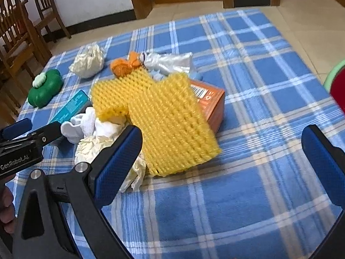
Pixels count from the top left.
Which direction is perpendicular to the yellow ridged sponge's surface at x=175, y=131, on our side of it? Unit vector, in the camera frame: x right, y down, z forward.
(-0.52, 0.03, -0.86)
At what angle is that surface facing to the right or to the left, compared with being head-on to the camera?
30° left
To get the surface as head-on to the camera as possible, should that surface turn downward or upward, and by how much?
turn it 3° up
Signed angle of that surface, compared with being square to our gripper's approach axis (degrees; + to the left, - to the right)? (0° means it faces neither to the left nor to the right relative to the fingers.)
19
